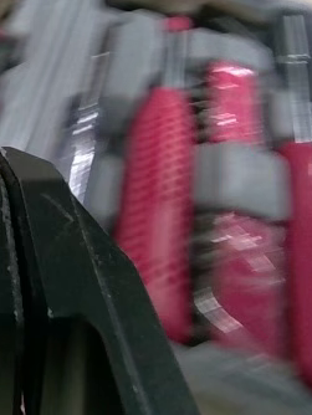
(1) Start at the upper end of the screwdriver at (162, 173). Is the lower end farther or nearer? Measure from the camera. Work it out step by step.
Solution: Ends: lower (150, 336); upper (172, 16)
Axis, upper to lower (right, down, forward): x=-0.08, y=0.81, z=-0.58
Result: Nearer
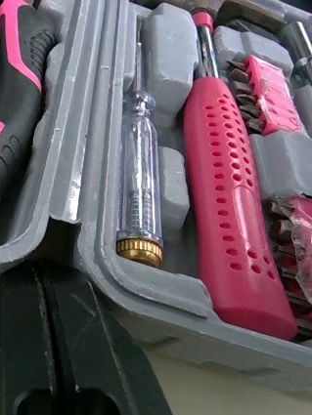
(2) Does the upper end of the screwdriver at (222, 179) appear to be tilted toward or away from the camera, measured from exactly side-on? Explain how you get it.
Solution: Ends: upper (197, 13); lower (246, 339)
Axis, lower to upper (right, down, forward): x=-0.01, y=-0.75, z=0.66
Result: Away
